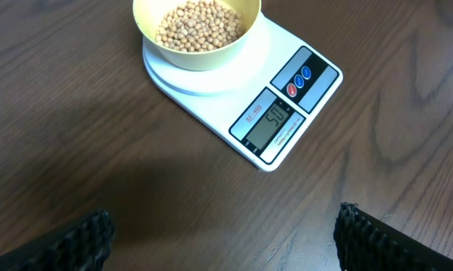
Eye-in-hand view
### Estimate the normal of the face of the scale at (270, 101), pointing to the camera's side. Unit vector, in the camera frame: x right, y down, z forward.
x=0.09, y=-0.28, z=-0.96

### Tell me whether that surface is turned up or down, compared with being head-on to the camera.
up

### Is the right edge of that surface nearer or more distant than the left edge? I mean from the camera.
more distant

